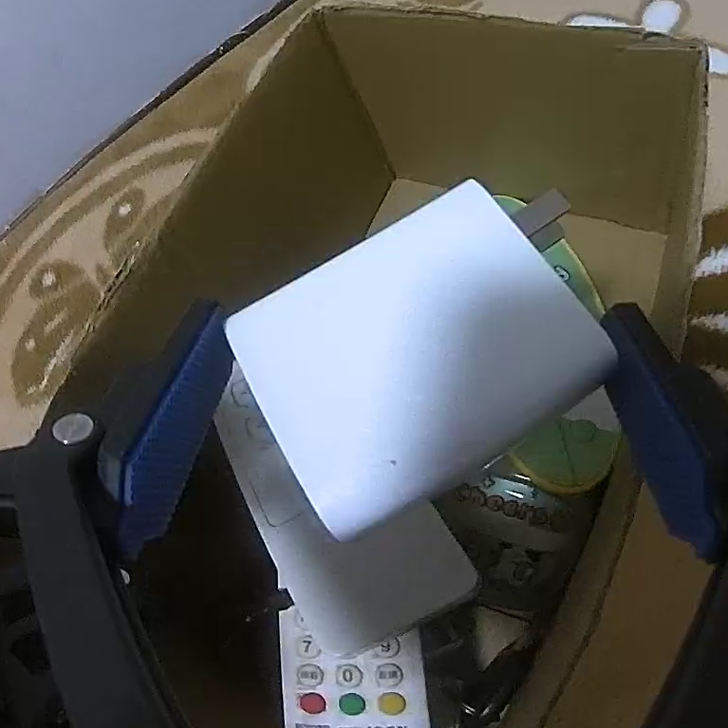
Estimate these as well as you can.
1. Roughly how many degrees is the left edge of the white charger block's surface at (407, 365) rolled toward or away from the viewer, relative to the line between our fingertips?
Away from the viewer by 7°.
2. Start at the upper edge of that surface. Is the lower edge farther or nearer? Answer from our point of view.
Nearer.
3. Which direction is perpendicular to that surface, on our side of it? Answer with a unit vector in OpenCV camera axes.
x=-0.20, y=-0.28, z=-0.94
